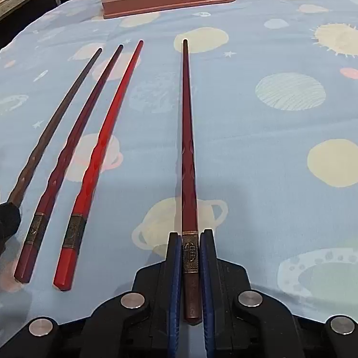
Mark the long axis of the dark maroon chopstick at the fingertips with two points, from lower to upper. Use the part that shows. (193,325) and (184,39)
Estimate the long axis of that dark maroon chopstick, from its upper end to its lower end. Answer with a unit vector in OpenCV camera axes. (0.00, 0.75, -0.66)
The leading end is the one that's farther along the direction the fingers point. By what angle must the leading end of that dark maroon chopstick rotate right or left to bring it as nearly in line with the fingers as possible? Turn it right by 2 deg.
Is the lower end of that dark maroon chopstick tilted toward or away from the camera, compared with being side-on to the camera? Toward.
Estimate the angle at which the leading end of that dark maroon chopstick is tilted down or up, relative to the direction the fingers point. Up by 32 deg.
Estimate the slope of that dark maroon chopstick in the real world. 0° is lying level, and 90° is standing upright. 2 deg.
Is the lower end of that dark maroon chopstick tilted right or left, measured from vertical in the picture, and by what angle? Right by 2 deg.
